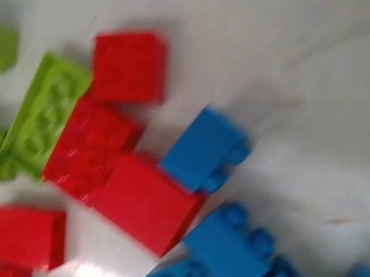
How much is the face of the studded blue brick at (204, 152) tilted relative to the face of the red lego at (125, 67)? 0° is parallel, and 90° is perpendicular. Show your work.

Normal (right, down, forward): x=-0.23, y=-0.03, z=-0.97
Other normal: x=-0.26, y=-0.05, z=-0.96
Result: 2 degrees.

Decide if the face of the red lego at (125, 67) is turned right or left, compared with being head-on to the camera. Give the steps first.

Normal (right, down, forward): x=-0.26, y=-0.05, z=-0.96
Result: Left.

